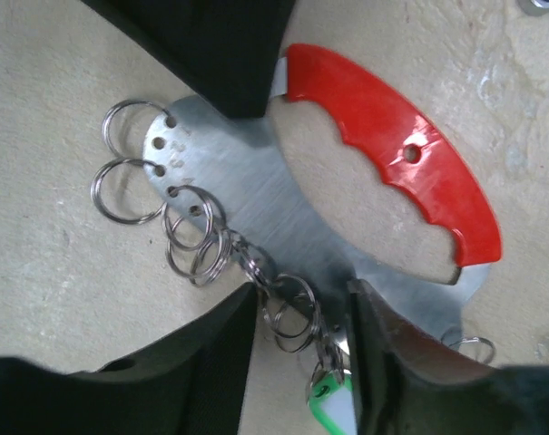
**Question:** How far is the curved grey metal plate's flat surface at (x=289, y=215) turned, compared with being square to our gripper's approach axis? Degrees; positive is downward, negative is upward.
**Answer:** -41

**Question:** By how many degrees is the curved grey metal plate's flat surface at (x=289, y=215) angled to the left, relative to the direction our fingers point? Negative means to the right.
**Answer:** -12

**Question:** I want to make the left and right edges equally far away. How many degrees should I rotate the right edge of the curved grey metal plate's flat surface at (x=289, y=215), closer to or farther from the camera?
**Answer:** turn it closer to the camera by 4°

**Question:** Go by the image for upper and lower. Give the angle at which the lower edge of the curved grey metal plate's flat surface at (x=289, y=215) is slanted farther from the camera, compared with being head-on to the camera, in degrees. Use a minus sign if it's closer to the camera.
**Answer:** 7

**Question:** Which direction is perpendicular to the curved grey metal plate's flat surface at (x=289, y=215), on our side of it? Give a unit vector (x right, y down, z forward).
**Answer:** x=0.03, y=0.12, z=-0.99

